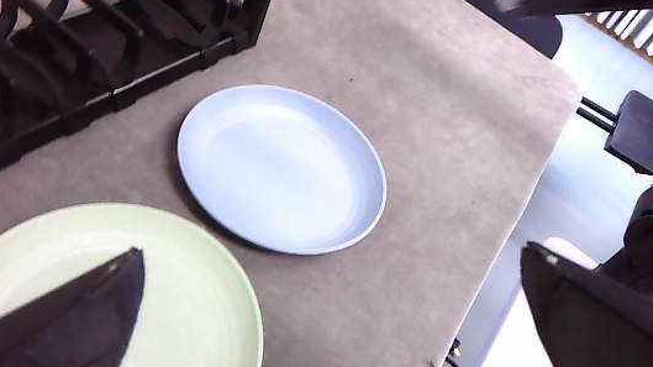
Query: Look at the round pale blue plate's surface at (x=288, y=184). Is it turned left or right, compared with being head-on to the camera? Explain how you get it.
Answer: Normal (right, down, forward): x=0.36, y=-0.61, z=-0.71
Result: right
